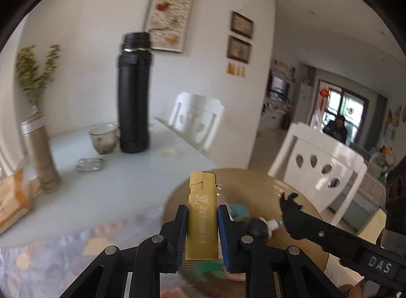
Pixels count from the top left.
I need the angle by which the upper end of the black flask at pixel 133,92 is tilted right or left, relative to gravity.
Left by 1 degree

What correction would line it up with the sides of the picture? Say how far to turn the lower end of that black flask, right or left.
Turn it right by 1 degree

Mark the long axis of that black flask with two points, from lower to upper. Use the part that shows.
136,152 and 138,32

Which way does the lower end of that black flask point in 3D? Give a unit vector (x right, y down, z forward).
x=-0.10, y=0.91, z=0.39

